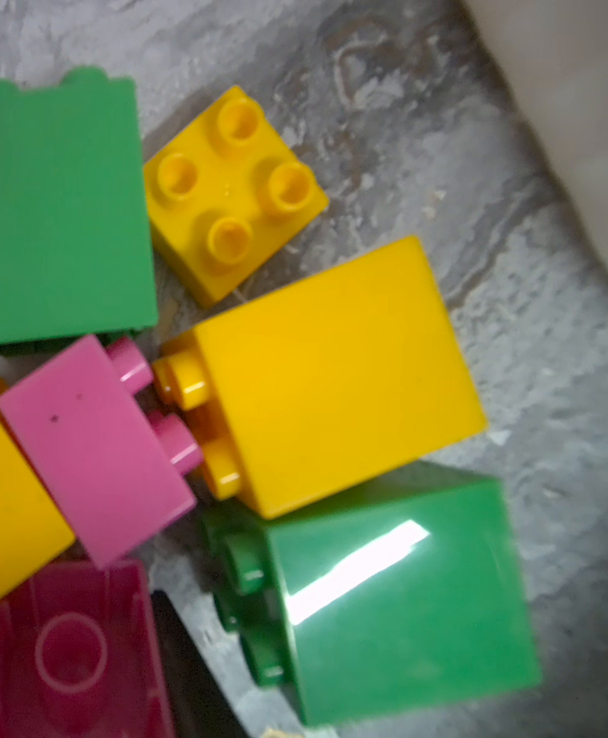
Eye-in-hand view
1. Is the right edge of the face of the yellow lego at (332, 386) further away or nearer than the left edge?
further away
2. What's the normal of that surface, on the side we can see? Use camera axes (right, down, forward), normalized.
(0.47, 0.00, -0.88)
